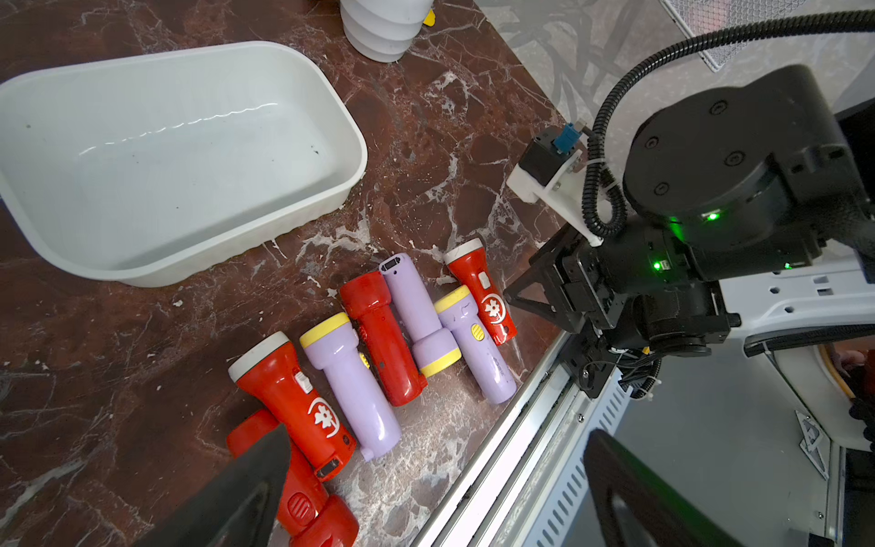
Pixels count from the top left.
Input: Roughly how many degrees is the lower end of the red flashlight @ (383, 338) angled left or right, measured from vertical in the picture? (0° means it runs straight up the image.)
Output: 24° right
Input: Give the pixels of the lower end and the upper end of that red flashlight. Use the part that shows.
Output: (411, 400) and (356, 278)
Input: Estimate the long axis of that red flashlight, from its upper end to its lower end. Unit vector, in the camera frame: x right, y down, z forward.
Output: [0.44, 0.90, -0.04]
